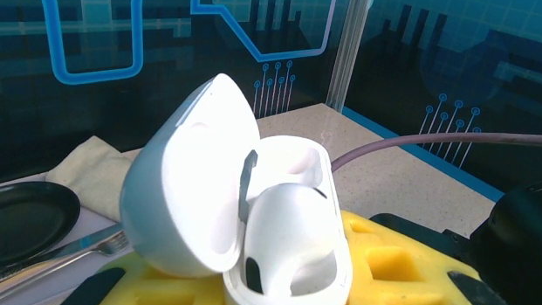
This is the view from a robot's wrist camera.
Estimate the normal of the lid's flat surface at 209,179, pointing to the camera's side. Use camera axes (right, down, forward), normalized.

(0.84, -0.38, -0.39)

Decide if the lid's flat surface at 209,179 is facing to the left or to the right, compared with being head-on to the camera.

To the right

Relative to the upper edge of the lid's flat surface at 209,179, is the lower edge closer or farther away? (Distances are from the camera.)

Closer

